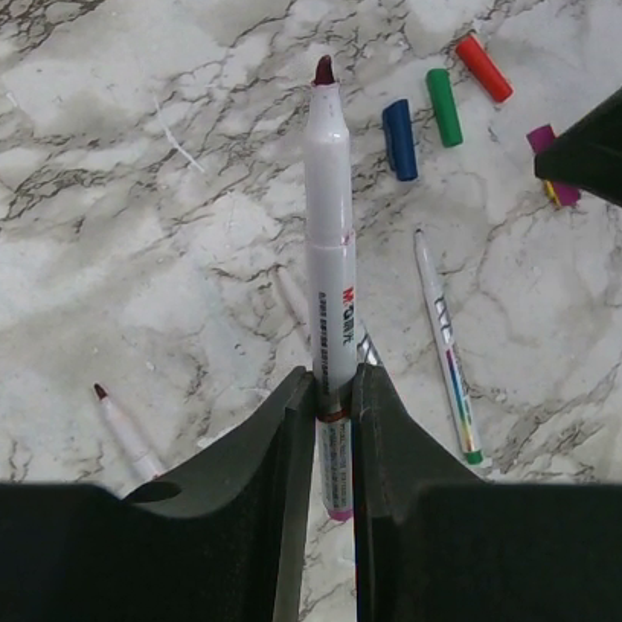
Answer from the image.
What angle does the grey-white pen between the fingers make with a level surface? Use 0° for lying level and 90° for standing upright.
35°
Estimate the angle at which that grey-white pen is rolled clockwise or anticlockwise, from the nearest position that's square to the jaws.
0°
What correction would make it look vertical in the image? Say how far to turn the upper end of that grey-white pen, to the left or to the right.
turn it 2° right
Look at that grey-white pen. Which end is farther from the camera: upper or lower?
lower
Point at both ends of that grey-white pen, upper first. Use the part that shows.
322,55 and 339,520
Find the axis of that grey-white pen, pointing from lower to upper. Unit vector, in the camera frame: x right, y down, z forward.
[-0.05, -0.80, -0.59]
